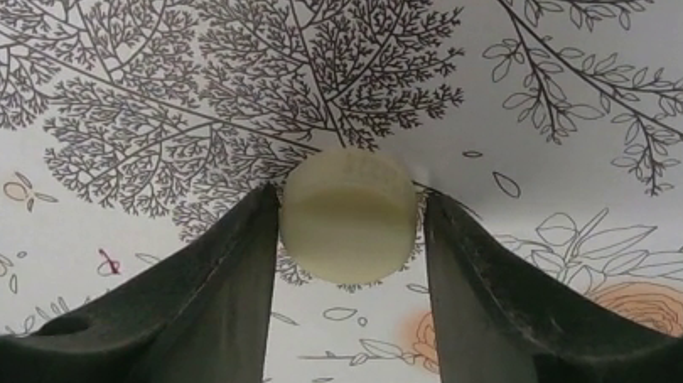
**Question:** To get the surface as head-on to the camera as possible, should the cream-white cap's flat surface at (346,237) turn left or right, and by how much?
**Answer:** Turn it 5° right.

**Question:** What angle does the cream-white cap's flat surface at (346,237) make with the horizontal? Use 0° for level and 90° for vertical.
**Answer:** 4°.

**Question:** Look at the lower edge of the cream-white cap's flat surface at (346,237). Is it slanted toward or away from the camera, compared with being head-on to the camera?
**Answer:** Away.

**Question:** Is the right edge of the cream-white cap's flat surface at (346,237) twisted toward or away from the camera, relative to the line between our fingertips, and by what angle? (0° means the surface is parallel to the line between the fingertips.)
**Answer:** 3° toward.

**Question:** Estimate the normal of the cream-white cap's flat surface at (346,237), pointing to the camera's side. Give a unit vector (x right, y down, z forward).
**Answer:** [-0.07, 0.57, -0.82]

